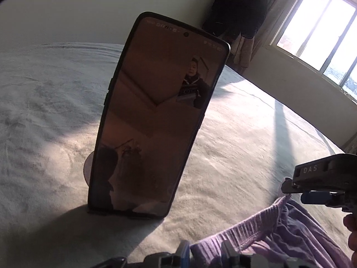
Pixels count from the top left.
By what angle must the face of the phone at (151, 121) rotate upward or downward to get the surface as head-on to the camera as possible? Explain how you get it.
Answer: Normal (right, down, forward): [0.25, 0.25, -0.94]
Result: turn it 11 deg upward
